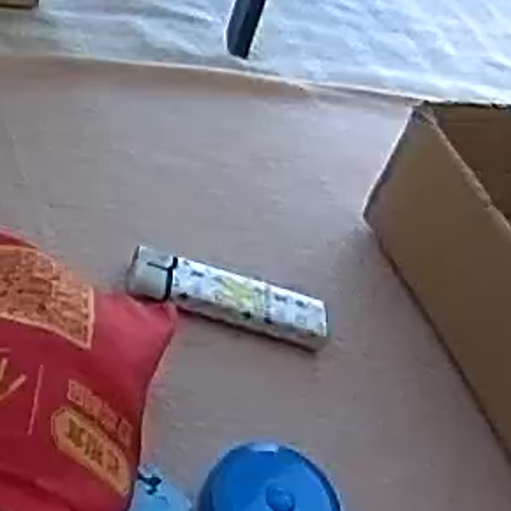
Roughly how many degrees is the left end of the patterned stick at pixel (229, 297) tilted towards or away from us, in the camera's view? Towards us by 13 deg.
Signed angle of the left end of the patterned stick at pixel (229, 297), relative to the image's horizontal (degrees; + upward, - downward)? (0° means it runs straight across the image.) 18
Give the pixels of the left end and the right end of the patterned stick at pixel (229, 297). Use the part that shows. (127, 266) and (329, 331)
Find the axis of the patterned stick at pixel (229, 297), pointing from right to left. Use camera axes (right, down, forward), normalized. [-0.93, -0.28, -0.24]
